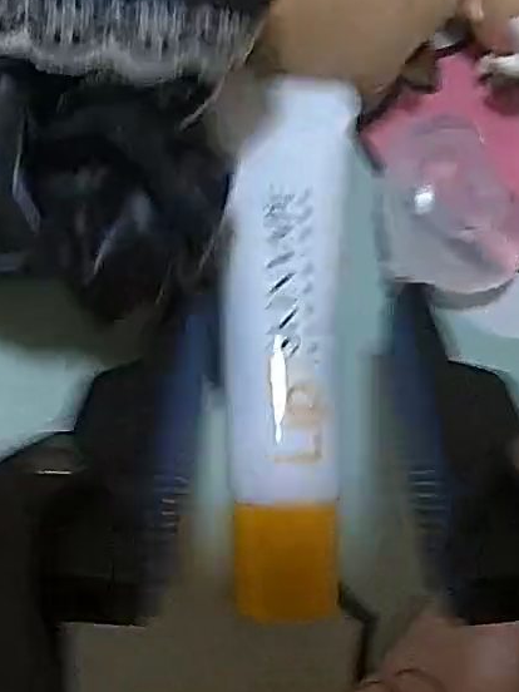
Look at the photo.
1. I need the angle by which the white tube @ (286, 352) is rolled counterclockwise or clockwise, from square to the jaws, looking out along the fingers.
3 deg clockwise
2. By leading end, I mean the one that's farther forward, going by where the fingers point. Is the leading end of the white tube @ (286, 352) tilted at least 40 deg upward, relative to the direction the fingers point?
yes
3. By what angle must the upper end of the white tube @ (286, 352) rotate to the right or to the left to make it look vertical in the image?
turn it 2 deg to the left
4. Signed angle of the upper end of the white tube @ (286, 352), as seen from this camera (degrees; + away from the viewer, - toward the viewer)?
5
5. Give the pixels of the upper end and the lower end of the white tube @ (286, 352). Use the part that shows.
(296, 78) and (275, 622)
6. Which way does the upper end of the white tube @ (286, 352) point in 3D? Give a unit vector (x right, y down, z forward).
(0.05, -1.00, 0.08)
